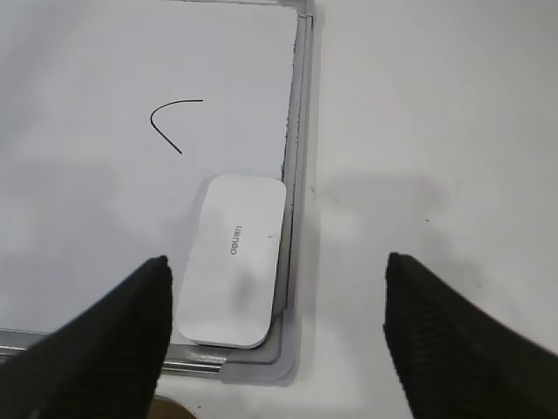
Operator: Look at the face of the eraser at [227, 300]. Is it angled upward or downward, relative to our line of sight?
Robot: up
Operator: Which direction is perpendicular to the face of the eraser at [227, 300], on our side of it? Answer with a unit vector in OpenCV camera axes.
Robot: [-0.01, -0.45, -0.89]
